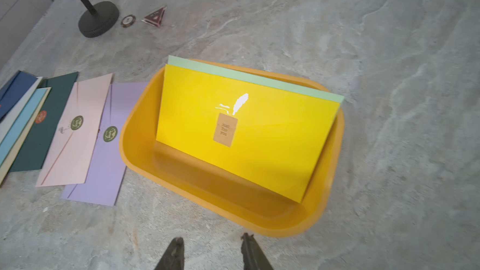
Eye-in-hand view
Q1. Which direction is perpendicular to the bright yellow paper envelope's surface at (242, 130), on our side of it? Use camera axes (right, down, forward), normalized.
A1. (-0.28, 0.26, -0.92)

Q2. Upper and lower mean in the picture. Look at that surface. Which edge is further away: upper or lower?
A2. lower

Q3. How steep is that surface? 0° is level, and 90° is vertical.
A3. 42°

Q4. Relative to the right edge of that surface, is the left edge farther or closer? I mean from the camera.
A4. farther

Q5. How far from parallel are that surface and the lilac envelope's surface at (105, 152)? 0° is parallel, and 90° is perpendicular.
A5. 42°

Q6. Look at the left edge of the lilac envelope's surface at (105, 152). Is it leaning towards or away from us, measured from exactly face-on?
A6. away

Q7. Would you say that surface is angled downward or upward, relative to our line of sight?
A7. up

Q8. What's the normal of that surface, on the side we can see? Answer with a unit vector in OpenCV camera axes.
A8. (-0.09, -0.43, -0.90)

